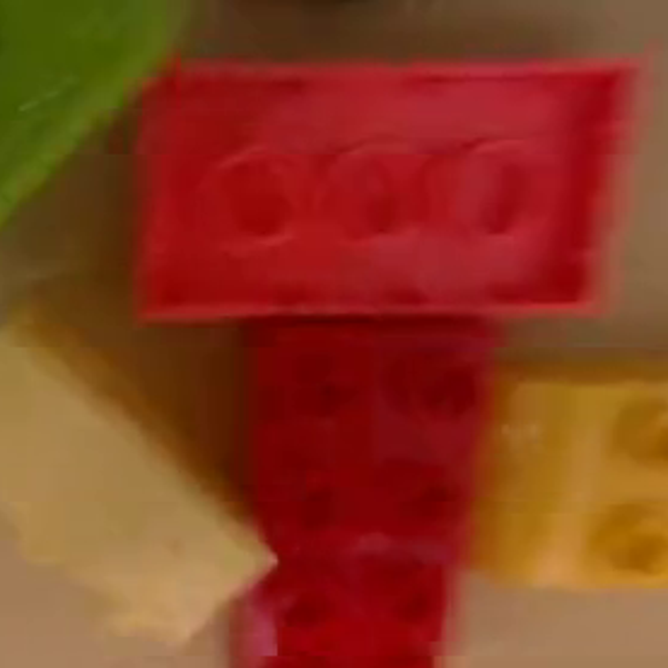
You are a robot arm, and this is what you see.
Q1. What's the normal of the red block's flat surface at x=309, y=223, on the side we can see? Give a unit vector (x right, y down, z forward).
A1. [0.23, 0.13, -0.96]

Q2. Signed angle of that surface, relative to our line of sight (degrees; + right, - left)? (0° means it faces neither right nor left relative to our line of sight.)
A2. 12

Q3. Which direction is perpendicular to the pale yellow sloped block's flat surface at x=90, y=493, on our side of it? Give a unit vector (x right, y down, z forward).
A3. [0.26, 0.16, -0.95]

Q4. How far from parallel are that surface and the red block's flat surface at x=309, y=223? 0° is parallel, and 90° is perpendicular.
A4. 2°

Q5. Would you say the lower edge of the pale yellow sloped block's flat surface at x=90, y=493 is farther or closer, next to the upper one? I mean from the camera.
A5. farther

